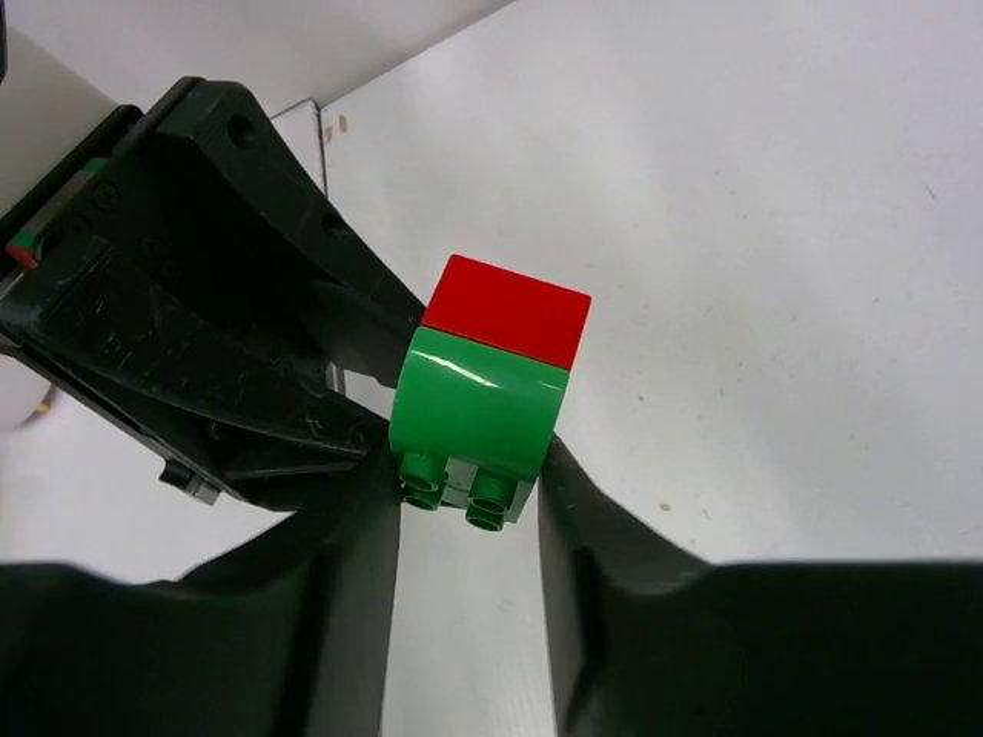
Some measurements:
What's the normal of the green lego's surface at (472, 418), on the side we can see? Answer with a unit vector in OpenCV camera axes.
[-0.15, 0.26, -0.95]
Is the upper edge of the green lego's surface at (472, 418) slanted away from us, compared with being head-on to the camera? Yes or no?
no
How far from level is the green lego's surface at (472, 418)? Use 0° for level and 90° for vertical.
42°
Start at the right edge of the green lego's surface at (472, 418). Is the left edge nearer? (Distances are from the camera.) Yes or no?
no
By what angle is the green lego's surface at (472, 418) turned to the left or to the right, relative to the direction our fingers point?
10° to the left
